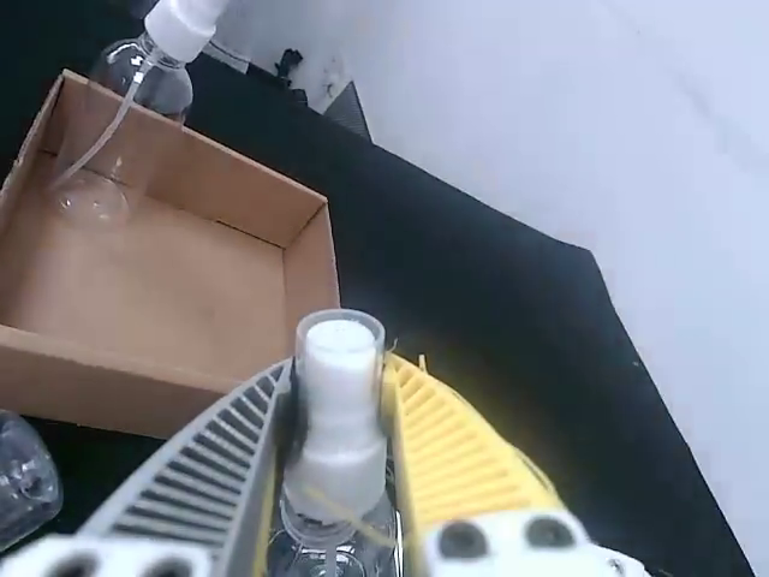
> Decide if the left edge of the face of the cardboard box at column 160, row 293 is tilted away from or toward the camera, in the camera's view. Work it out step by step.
Normal (right, down, forward): (0.60, -0.57, -0.56)
Result: toward
